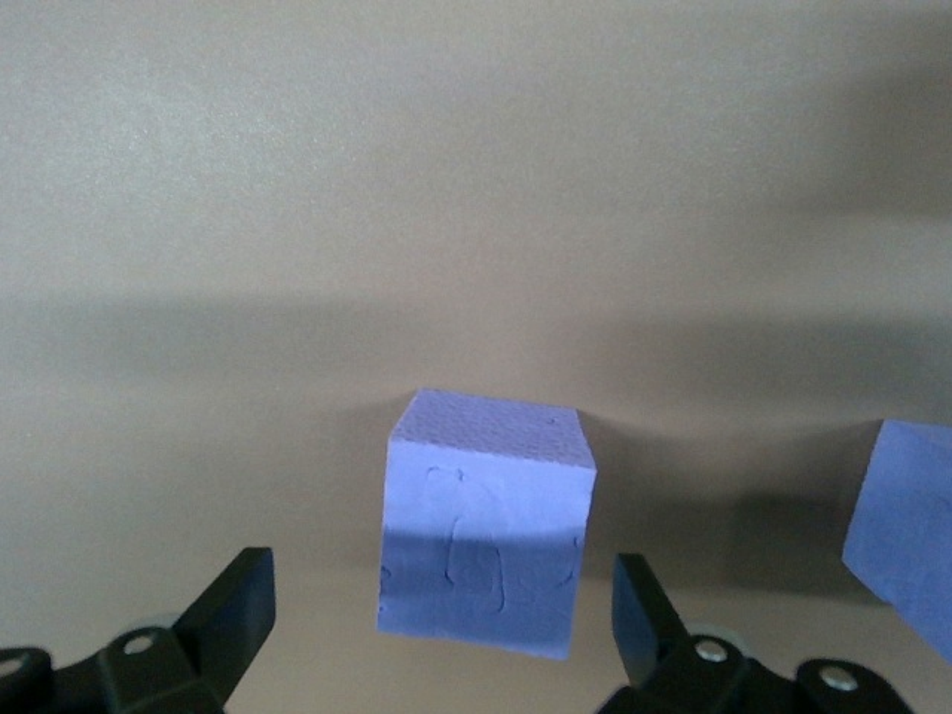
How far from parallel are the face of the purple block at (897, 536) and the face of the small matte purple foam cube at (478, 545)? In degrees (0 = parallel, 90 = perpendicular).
89°
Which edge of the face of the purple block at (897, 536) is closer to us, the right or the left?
the right edge
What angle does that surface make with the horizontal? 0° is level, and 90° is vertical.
88°
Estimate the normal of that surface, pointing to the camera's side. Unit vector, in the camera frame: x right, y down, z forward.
x=-0.99, y=-0.13, z=0.01
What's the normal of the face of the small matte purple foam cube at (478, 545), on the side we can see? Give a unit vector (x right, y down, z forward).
x=-0.06, y=0.18, z=-0.98
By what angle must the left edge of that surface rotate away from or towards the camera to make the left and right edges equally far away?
turn it 4° towards the camera
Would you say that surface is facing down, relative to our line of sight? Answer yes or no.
yes
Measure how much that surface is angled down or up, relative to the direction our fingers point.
6° down
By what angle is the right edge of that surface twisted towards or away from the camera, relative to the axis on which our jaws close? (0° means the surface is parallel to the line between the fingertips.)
3° towards the camera
